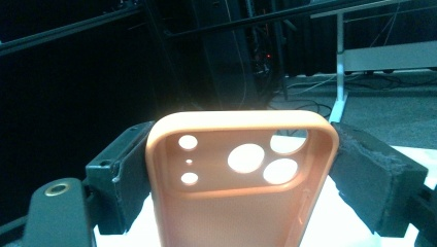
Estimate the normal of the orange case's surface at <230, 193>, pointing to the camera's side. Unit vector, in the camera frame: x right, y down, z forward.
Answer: x=0.07, y=0.37, z=-0.93
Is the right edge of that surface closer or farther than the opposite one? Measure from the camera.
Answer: farther
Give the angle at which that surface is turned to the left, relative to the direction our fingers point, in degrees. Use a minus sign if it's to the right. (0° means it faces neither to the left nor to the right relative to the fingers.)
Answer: -4
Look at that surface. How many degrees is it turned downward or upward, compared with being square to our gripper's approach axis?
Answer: down by 4°
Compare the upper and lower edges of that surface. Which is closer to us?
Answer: upper
